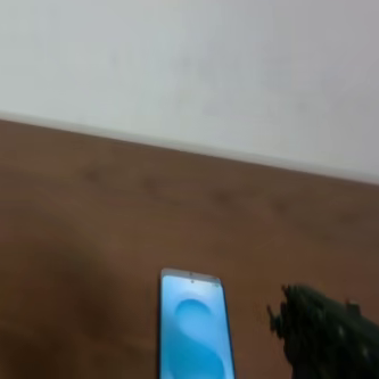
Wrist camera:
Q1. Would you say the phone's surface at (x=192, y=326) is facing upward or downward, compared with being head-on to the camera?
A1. Upward.

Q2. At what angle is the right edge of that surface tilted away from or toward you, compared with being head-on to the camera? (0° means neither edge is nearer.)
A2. Away from me by 20 deg.

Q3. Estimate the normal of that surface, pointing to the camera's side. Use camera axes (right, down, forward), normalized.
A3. [0.29, -0.69, -0.66]

